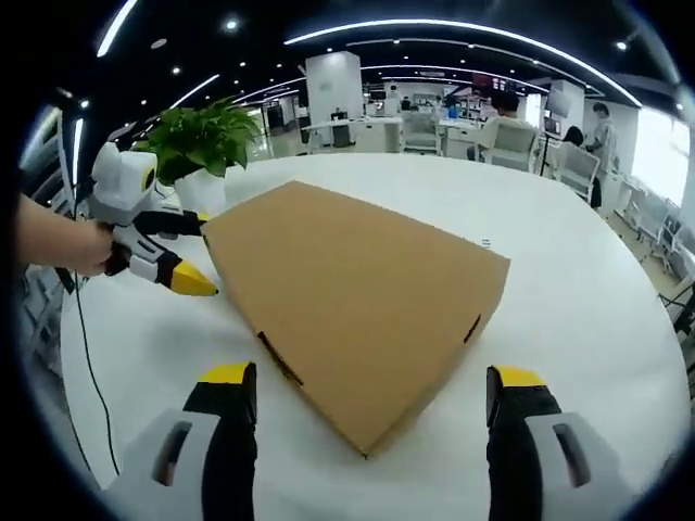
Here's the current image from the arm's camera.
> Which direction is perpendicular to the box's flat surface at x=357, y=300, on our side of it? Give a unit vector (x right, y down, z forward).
[-0.12, -0.78, -0.61]
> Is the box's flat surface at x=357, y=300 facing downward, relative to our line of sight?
no
